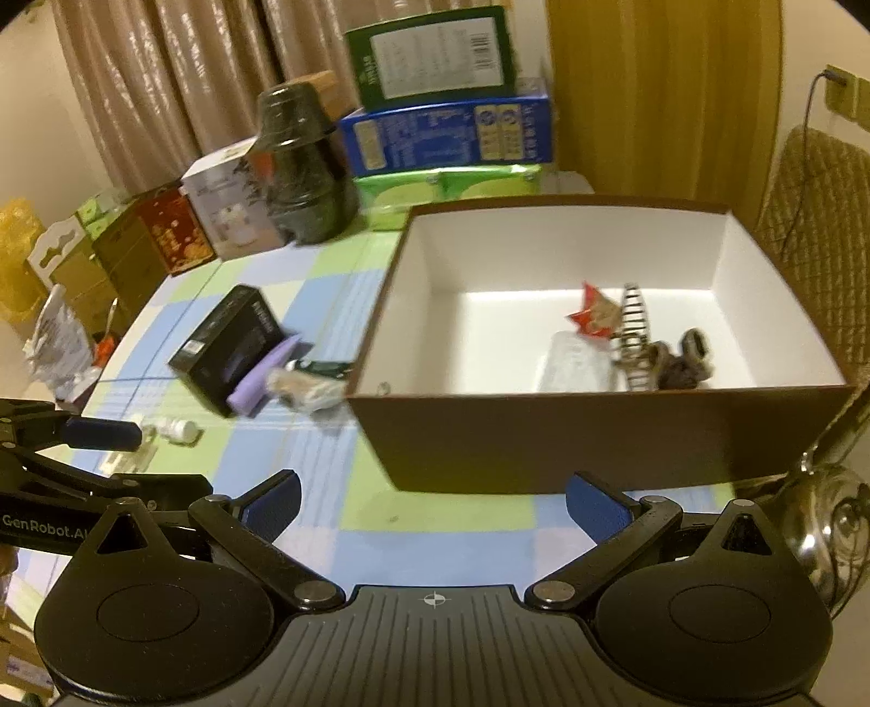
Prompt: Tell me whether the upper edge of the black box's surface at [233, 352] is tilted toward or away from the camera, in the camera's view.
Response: Toward.

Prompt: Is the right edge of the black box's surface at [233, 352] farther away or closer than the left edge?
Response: Farther away.

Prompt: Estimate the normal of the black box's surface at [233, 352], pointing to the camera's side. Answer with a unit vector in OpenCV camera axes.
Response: [0.90, 0.16, -0.41]

